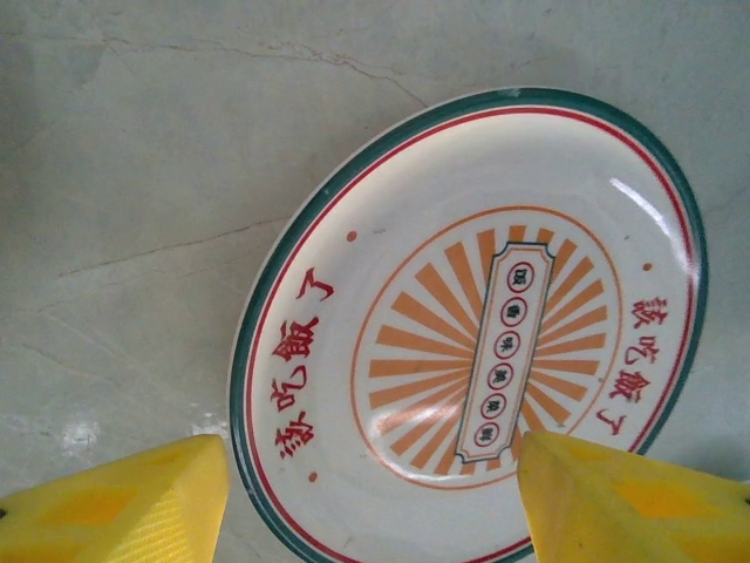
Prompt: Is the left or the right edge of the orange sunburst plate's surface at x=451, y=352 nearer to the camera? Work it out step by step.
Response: Normal (right, down, forward): [0.33, 0.30, -0.89]
Result: the left edge

